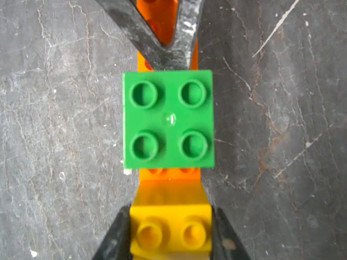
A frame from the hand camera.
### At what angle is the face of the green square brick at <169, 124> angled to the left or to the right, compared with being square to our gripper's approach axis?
4° right

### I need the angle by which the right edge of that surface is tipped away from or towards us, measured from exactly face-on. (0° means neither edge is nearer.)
2° away

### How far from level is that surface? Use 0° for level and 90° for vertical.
3°

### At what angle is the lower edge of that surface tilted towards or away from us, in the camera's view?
6° away

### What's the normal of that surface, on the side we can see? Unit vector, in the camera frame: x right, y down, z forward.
[0.05, 0.13, -0.99]

